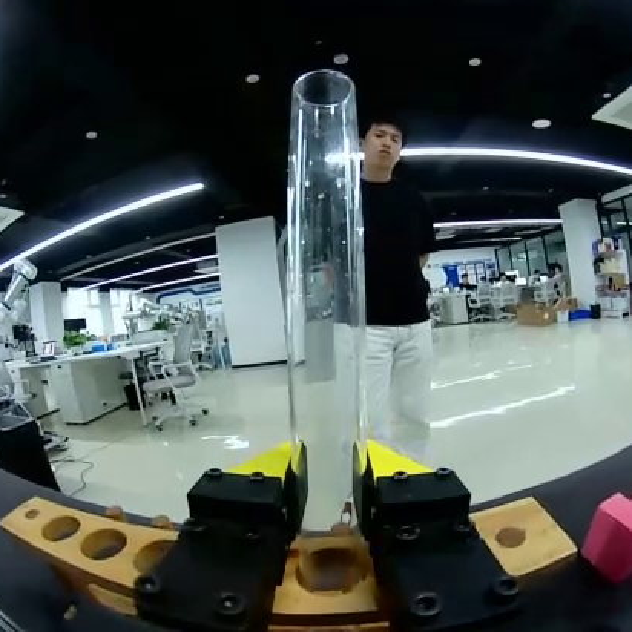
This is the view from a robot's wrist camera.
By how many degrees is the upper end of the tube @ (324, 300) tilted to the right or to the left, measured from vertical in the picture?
0 degrees

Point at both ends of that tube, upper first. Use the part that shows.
(326, 71) and (327, 531)

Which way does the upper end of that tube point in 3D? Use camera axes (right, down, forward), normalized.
(-0.01, -1.00, -0.03)

